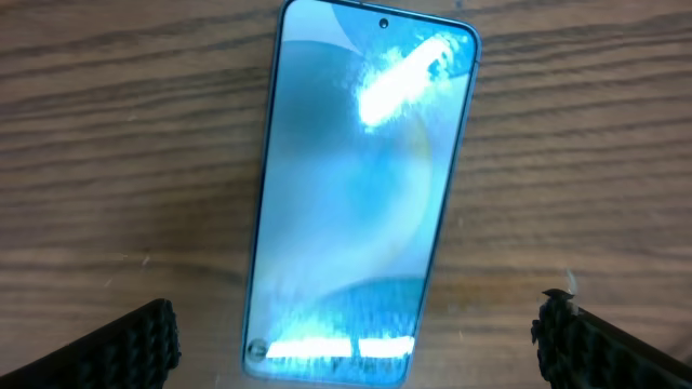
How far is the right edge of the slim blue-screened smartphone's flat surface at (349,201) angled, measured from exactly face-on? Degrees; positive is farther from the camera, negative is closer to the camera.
4
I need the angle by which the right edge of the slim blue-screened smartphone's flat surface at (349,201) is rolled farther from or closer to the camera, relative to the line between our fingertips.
Farther from the camera by 4°
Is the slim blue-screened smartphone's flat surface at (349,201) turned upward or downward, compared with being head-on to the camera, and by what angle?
Downward by 14°
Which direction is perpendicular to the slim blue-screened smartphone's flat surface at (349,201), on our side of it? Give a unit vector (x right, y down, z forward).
[0.06, 0.22, -0.97]
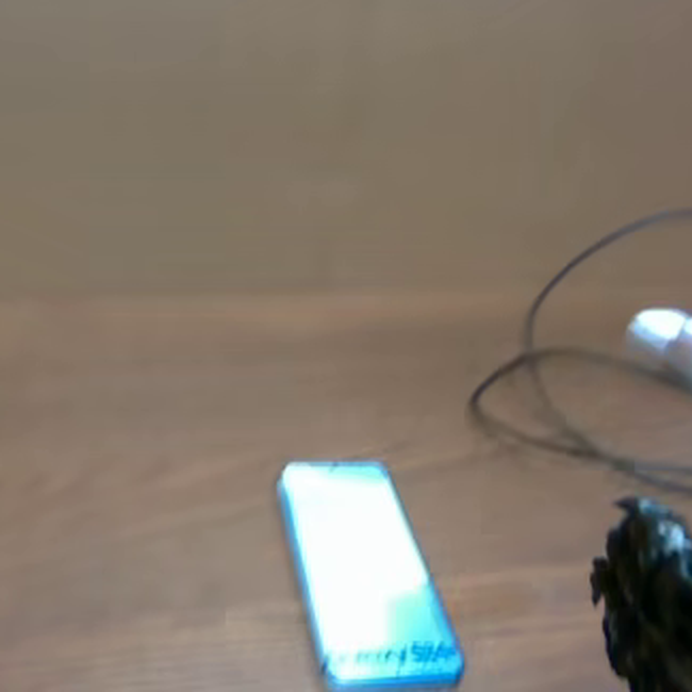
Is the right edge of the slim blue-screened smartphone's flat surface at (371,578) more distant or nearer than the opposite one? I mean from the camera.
More distant
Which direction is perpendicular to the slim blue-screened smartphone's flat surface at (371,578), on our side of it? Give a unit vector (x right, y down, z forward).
[0.17, -0.83, -0.53]
